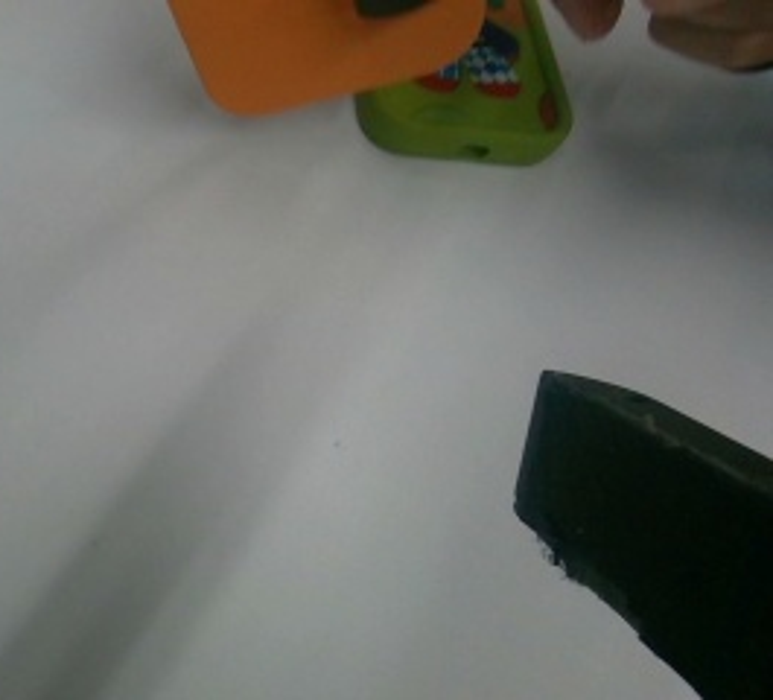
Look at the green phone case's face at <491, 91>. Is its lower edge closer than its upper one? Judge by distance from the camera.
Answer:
yes
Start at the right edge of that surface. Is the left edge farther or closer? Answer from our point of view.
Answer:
closer
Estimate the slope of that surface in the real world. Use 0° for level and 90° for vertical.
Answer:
2 degrees
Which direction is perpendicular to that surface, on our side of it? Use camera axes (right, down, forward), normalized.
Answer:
(0.46, -0.30, -0.84)
